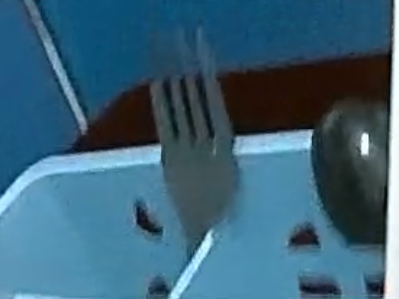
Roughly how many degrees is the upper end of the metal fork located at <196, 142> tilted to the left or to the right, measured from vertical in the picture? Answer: left by 9°
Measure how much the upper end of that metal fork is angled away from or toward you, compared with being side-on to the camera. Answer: toward by 21°
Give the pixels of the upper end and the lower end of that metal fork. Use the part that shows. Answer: <180, 31> and <214, 252>
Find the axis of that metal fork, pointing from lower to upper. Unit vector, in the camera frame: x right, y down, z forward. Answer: (-0.15, -0.92, -0.36)
